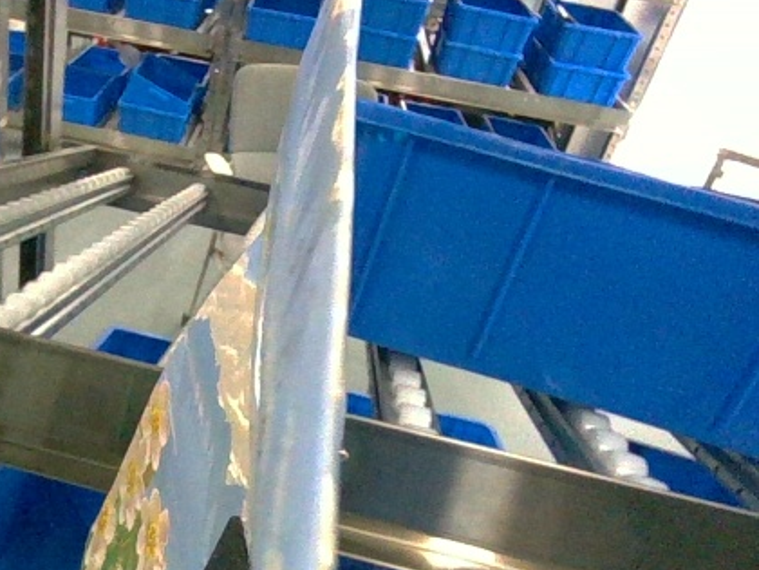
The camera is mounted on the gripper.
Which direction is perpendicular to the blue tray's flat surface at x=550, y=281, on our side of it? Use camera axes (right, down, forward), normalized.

[0.03, 0.35, -0.94]

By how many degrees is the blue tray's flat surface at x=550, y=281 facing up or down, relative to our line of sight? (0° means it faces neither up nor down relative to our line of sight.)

down by 21 deg

